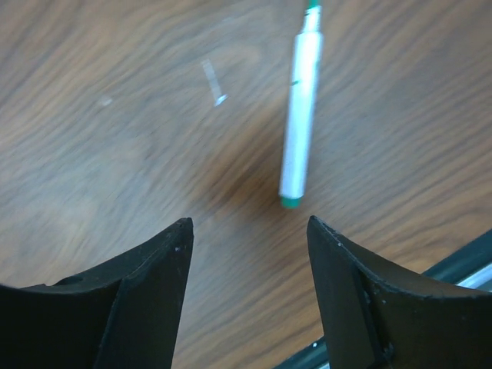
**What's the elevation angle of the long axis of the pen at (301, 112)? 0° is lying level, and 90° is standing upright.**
3°

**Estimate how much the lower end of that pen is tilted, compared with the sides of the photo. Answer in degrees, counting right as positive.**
-6

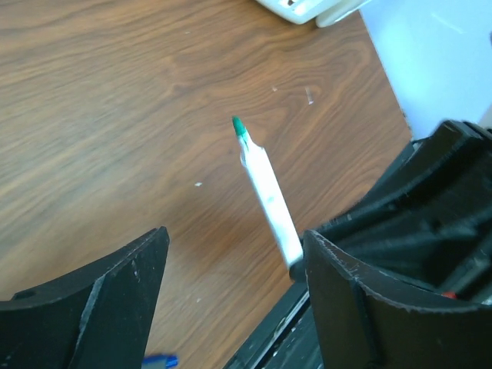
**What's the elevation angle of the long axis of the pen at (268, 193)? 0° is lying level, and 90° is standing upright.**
19°

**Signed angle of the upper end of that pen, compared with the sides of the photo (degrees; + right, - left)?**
-22

